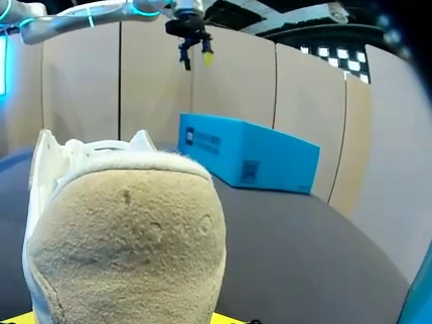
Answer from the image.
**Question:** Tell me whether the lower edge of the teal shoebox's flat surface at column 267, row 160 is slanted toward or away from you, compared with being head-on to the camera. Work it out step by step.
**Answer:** Normal (right, down, forward): [0.48, 0.25, -0.84]
Result: away

